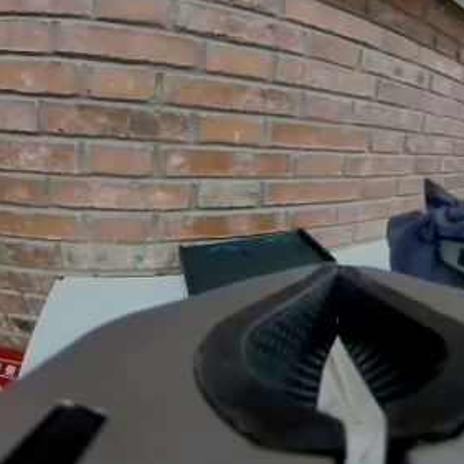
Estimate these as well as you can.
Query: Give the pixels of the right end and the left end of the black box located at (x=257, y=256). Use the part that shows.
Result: (x=329, y=240) and (x=180, y=270)
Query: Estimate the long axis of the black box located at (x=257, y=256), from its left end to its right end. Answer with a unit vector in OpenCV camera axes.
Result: [0.96, -0.12, 0.25]
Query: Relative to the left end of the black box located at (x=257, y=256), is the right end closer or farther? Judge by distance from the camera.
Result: Farther.
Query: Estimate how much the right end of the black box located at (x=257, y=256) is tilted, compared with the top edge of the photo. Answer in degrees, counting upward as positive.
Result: 11
